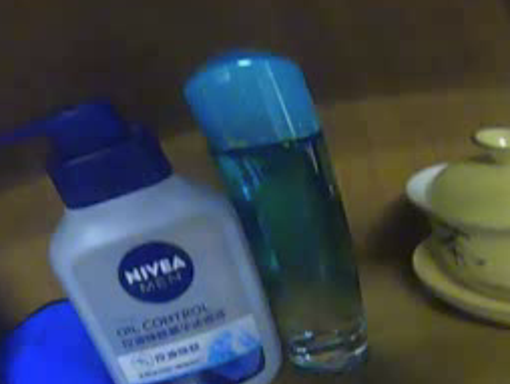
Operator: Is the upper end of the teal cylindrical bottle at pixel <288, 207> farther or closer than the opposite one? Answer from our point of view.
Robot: closer
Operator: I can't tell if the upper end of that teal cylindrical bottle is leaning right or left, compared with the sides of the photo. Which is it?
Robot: left
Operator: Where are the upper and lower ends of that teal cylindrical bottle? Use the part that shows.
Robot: <232, 51> and <327, 372>
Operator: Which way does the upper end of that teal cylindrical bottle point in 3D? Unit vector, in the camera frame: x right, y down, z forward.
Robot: x=-0.22, y=-0.91, z=-0.35
